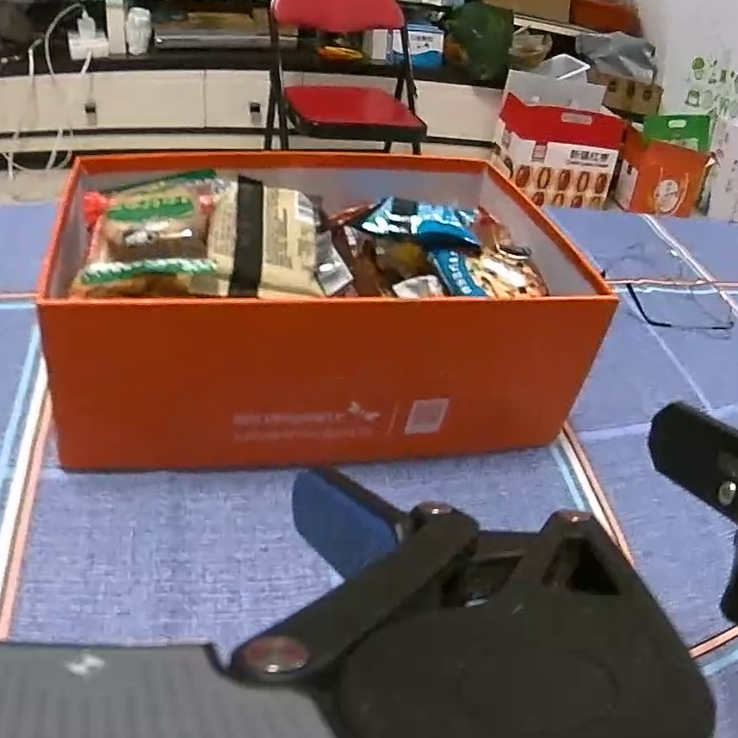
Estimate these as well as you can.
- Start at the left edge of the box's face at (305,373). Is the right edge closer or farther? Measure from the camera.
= Farther
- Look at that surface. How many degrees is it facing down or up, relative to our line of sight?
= 41° down
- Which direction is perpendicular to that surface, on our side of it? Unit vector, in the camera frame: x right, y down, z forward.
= [0.25, 0.65, -0.72]
